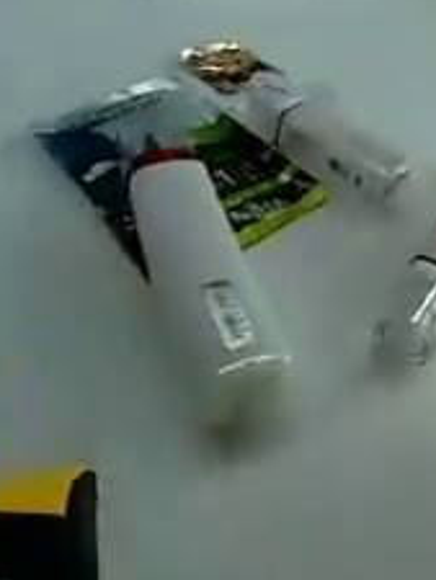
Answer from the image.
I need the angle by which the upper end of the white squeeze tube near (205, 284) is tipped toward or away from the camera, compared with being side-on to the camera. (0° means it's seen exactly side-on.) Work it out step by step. Ends: upper (156, 150); lower (263, 414)
Axis, lower to upper (right, down, forward): [-0.32, -0.76, 0.57]
Result: Away by 38°.
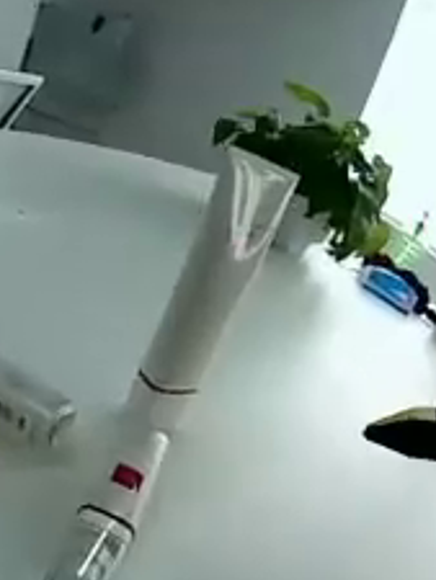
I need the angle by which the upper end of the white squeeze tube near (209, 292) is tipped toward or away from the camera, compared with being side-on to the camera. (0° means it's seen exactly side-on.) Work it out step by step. Ends: upper (269, 161); lower (144, 423)
Axis, lower to upper (right, down, forward): [0.44, -0.87, -0.24]
Result: Toward by 15°.
